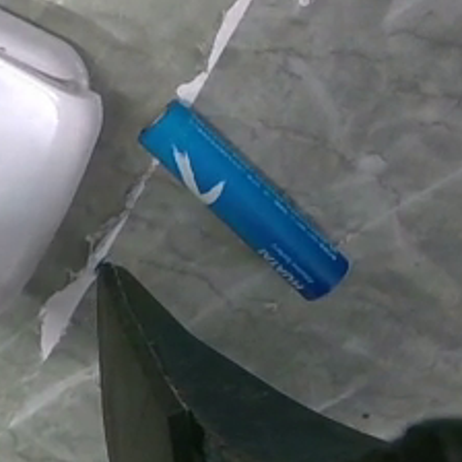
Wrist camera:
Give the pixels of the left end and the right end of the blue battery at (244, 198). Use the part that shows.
(158, 116) and (335, 285)
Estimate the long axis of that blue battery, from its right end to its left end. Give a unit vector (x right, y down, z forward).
(-0.69, -0.67, -0.28)
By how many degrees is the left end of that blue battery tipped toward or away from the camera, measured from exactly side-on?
toward by 16°
